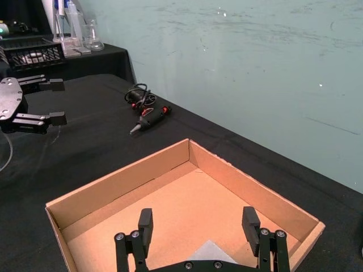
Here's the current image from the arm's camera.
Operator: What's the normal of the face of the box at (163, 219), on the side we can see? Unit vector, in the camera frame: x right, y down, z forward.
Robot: (-0.01, -0.85, -0.53)
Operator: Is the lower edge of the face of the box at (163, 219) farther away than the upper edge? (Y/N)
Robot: N
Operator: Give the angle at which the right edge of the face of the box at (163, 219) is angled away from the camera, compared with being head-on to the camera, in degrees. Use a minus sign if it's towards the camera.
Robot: -5
